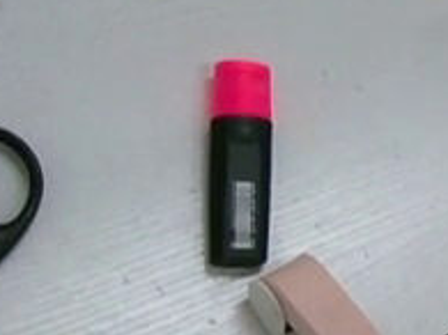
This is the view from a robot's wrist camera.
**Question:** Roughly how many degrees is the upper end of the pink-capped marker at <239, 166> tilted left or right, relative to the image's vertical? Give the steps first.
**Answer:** Ends: upper <244, 61>; lower <235, 272>
Result: 3° right

